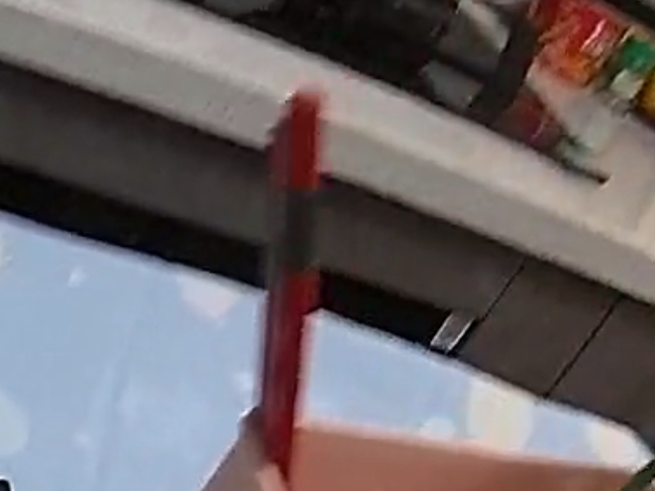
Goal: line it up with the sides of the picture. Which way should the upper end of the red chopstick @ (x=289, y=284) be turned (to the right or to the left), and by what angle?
Turn it to the left by 4 degrees
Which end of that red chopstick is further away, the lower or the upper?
The lower end
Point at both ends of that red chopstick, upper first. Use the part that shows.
(x=298, y=90) and (x=272, y=478)
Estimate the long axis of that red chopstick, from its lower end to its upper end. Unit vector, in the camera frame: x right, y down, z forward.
[0.07, -0.90, -0.43]
